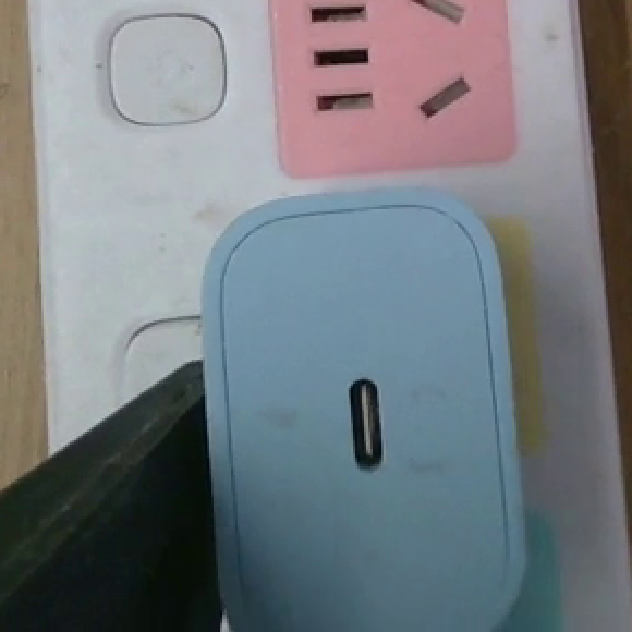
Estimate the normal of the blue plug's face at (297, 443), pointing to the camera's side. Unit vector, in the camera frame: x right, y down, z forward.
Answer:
(-0.05, 0.13, -0.99)
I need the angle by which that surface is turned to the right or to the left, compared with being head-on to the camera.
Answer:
To the left by 4°.
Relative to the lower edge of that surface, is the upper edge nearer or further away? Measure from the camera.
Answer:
Nearer.
